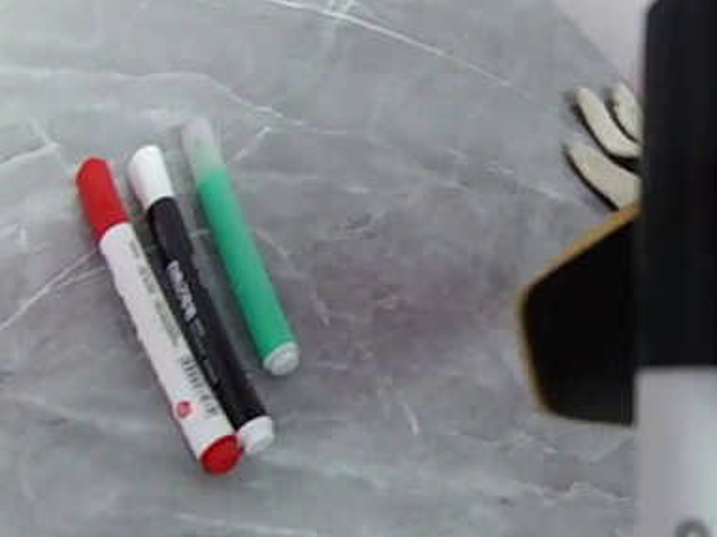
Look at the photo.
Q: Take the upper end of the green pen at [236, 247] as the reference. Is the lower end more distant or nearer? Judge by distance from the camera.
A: Nearer
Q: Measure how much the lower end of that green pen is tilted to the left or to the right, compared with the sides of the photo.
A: 21 deg to the right
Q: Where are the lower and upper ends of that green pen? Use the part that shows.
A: [289, 372] and [192, 120]
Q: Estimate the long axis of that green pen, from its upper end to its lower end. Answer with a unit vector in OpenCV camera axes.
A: [0.42, 0.77, -0.47]
